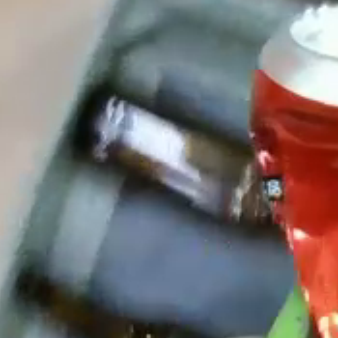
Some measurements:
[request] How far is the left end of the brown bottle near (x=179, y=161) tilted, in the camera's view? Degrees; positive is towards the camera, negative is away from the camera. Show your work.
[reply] Ends: left (x=83, y=113); right (x=276, y=208)
Axis, right to left (right, down, forward): (-0.89, -0.44, 0.07)
Result: -4
